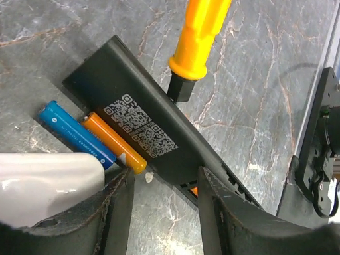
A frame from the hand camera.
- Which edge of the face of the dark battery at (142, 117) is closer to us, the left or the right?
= The right edge
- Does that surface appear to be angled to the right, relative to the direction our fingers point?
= No
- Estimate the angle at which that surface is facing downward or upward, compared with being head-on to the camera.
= 38° downward
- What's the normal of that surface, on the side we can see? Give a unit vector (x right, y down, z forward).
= [-0.19, 0.62, -0.76]
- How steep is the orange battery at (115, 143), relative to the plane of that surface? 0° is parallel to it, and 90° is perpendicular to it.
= 2°
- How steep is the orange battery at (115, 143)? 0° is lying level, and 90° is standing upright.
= 1°
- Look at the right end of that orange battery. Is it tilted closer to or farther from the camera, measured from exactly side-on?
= Farther from the camera
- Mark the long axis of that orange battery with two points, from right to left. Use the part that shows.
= (142, 170) and (87, 115)
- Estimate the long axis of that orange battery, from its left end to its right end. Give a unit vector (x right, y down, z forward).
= [0.60, 0.70, 0.38]
